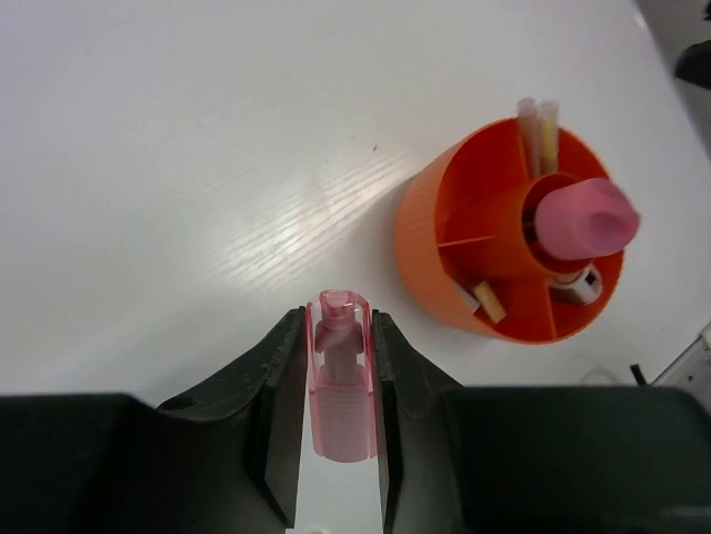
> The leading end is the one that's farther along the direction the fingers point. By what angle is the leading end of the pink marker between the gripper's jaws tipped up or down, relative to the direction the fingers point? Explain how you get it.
Ends: upper 334,289; lower 345,462
Axis, lower to upper (right, down, forward): [-0.03, -0.86, -0.51]
Fingers: [0.00, -0.76, 0.65]
Result: 71° up
